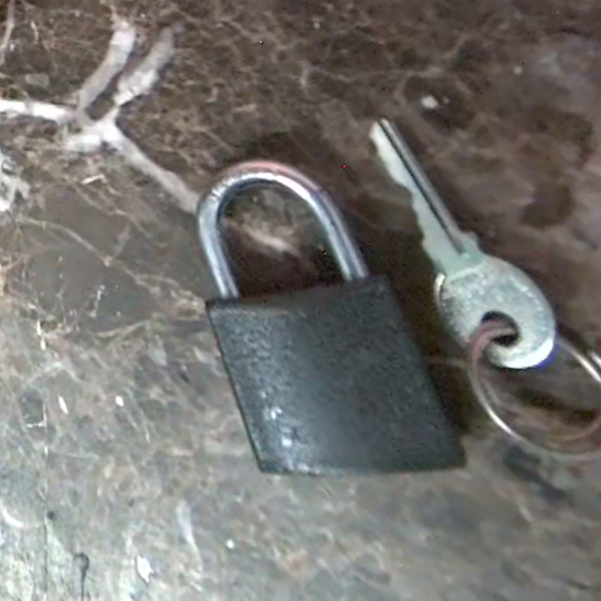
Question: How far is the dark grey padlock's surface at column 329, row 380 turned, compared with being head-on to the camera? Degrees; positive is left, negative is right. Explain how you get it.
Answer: Normal (right, down, forward): [-0.13, 0.17, -0.98]
Result: 7

